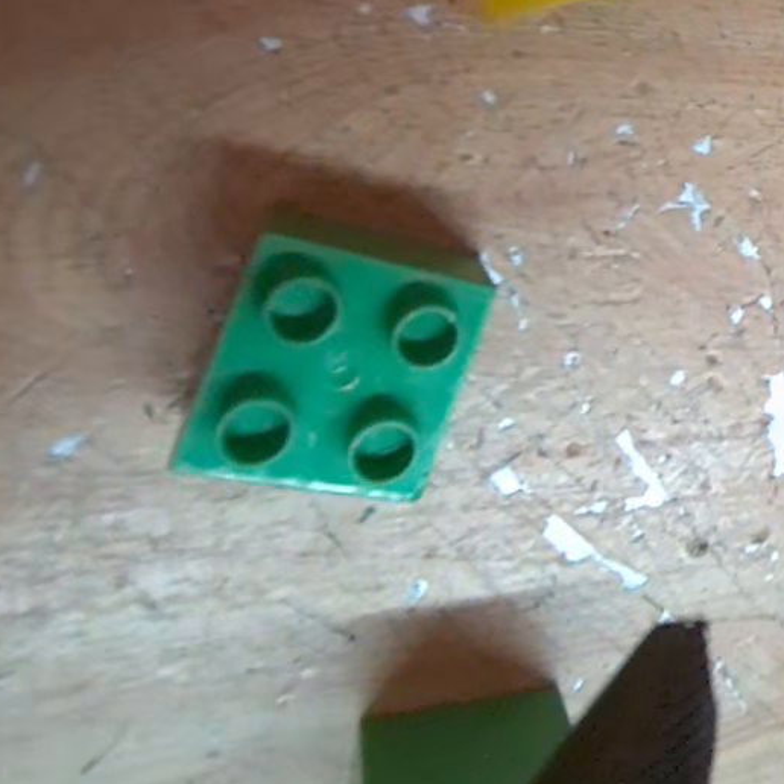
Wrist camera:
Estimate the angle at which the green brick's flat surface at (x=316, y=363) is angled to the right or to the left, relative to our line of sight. 1 degree to the right
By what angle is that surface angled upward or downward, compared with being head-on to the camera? 16 degrees downward
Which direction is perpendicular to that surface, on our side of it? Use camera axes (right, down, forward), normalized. (0.07, 0.29, -0.95)
